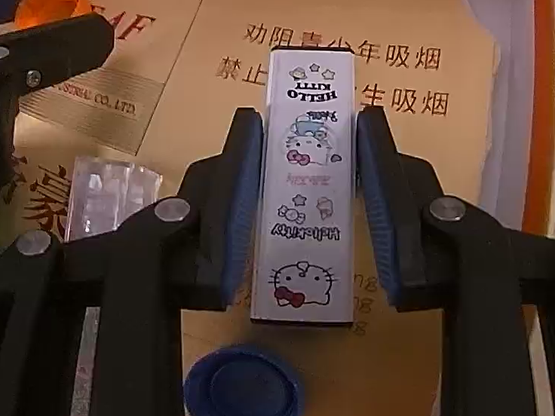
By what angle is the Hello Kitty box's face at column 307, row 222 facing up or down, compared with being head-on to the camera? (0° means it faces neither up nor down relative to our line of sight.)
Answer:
5 deg up.
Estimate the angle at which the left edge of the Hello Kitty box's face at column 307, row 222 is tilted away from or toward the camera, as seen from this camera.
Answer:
4 deg away from the camera.
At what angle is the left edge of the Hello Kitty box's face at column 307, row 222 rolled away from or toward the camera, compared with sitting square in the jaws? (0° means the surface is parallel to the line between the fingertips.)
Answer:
4 deg away from the camera.
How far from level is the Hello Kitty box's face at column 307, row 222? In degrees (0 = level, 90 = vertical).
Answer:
1 deg.
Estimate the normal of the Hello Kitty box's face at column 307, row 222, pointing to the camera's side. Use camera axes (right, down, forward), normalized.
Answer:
(-0.13, -0.13, -0.98)
